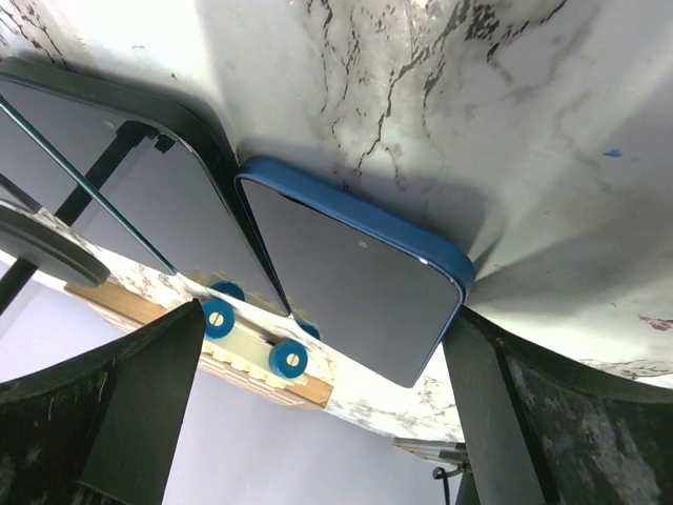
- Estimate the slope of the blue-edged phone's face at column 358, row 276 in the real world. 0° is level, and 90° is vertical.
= 4 deg.
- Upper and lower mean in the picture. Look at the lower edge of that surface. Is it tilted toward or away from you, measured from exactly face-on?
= Away.
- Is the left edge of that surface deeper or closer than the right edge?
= Deeper.
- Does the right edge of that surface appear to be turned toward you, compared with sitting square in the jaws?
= Yes.
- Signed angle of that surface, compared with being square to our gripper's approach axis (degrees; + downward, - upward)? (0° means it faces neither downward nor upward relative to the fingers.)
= 13
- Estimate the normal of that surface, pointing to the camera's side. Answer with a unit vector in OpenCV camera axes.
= [-0.43, 0.80, -0.41]
